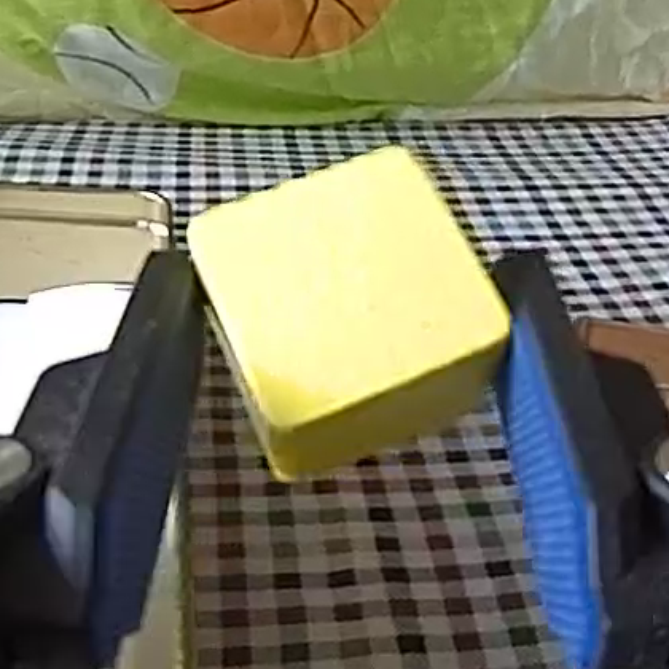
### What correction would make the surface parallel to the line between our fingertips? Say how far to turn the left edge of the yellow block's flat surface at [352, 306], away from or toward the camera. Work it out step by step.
Normal (right, down, forward): x=-0.03, y=-0.37, z=-0.93
Line between the fingertips: x=1.00, y=0.00, z=0.01
Result: Turn it toward the camera by 2°

